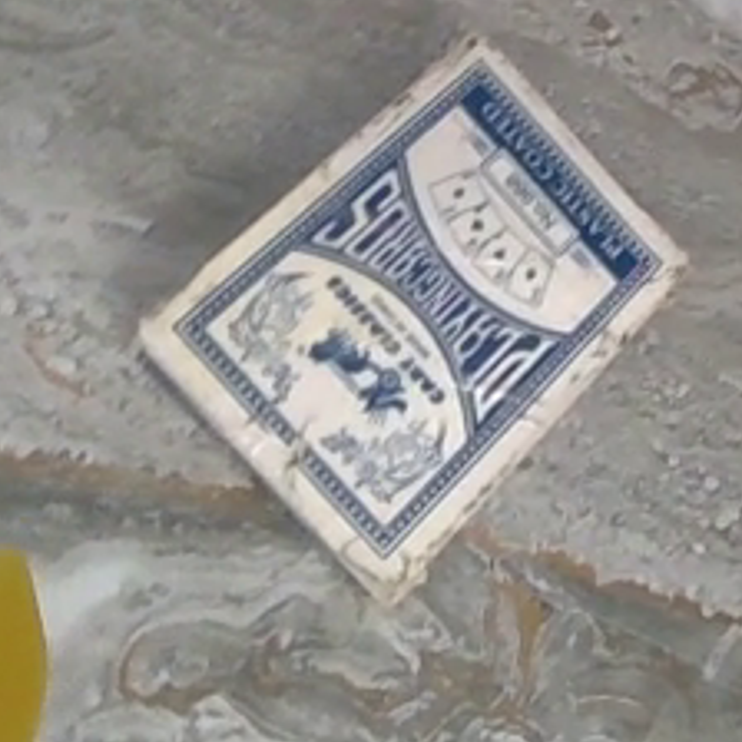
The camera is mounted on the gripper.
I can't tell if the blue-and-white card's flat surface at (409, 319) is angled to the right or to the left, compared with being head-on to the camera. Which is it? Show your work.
Normal (right, down, forward): (0.25, -0.12, -0.96)
Result: To the right

